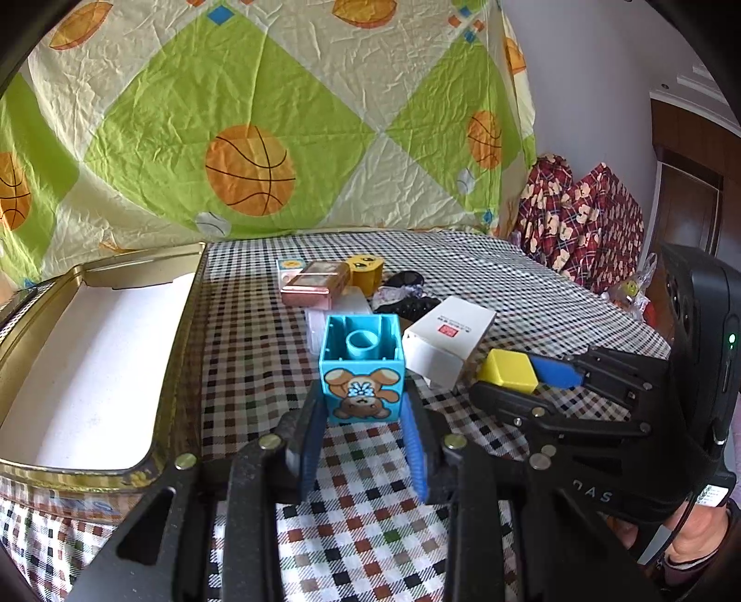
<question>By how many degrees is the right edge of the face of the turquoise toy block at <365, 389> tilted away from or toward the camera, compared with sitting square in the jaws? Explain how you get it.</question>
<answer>Normal (right, down, forward): [0.02, 0.47, -0.88]
Line between the fingertips: [1.00, 0.01, 0.04]
Result: 1° toward</answer>
